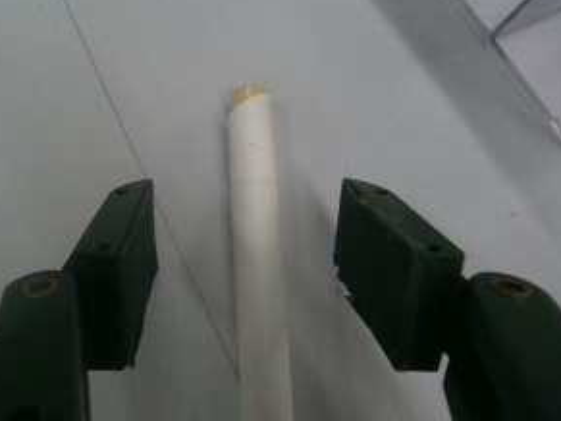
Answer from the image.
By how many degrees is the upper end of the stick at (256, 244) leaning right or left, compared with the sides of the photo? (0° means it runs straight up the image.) Left by 3 degrees
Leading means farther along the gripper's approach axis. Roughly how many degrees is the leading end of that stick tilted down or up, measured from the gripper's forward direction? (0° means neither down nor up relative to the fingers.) Up by 61 degrees
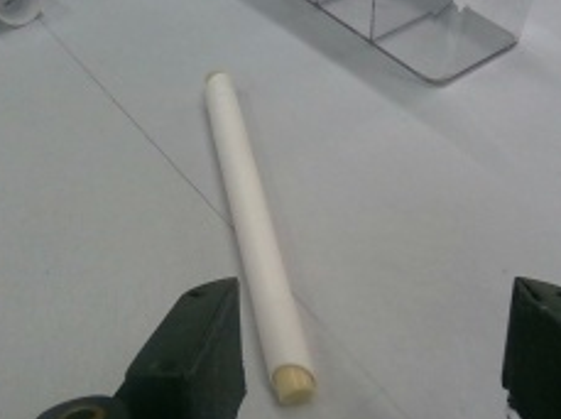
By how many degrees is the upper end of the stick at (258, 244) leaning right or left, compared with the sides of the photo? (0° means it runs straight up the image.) Left by 14 degrees
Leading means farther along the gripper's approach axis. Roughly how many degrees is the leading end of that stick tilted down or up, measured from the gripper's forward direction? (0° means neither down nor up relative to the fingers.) Up by 37 degrees
